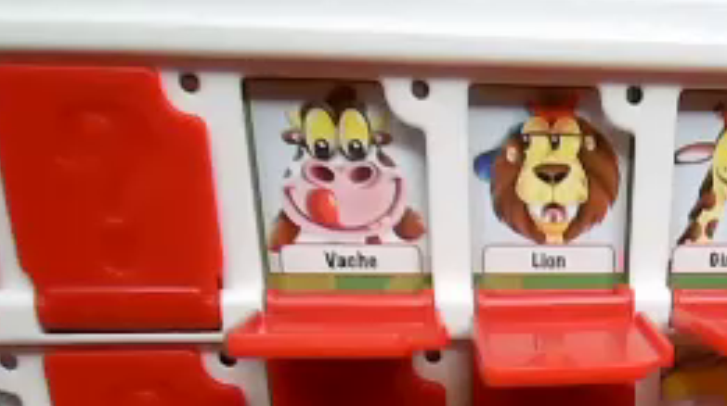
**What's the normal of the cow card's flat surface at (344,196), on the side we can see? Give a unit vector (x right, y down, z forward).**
x=-0.04, y=0.11, z=-0.99

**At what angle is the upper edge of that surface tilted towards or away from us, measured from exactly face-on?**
Towards us by 6 degrees

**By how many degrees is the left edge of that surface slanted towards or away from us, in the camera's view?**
Away from us by 3 degrees

